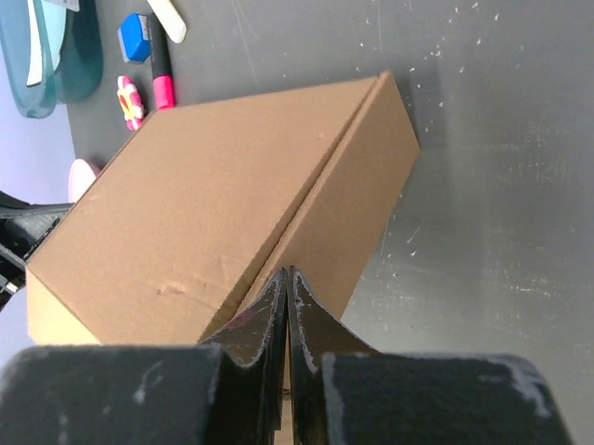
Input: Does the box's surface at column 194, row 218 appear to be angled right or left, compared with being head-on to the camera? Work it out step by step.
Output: Normal (right, down, forward): [-0.47, -0.60, -0.65]
Result: left
